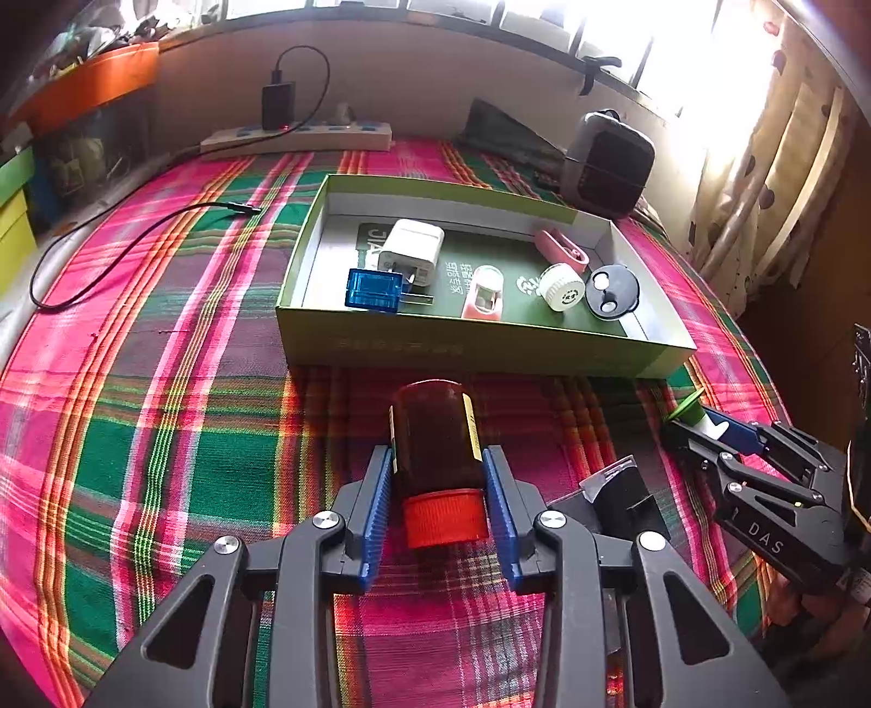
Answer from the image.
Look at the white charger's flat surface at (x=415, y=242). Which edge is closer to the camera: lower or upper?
The lower edge.

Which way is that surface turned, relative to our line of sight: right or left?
Right.

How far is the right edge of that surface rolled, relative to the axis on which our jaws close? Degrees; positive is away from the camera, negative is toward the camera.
10

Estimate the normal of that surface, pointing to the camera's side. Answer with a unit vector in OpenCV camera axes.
x=0.19, y=-0.59, z=-0.78

